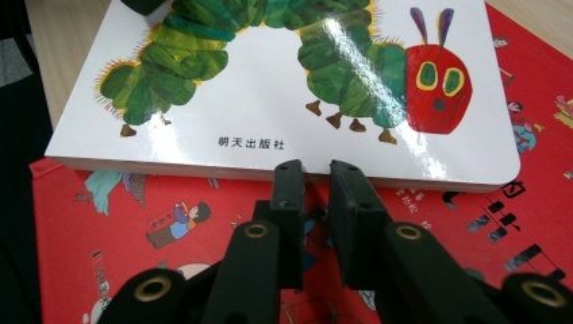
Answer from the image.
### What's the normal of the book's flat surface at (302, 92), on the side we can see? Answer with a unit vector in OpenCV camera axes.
x=-0.05, y=-0.39, z=-0.92

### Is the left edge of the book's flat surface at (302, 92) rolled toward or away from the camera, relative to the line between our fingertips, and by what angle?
3 deg away.

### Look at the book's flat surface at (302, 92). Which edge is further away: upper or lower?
Upper.

